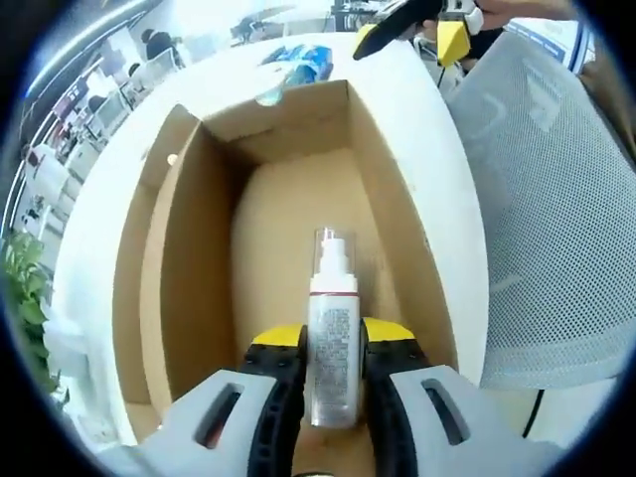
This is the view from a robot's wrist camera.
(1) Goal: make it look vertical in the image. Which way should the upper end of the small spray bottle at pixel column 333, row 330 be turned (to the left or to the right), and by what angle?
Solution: 0 degrees
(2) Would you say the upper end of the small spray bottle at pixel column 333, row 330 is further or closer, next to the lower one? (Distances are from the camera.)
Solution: further
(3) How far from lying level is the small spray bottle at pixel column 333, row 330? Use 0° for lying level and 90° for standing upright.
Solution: 12 degrees
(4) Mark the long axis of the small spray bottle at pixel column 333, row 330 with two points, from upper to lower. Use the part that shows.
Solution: column 332, row 228 and column 333, row 428
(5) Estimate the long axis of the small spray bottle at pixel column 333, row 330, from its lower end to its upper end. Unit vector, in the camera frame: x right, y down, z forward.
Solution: [0.03, -0.83, 0.56]
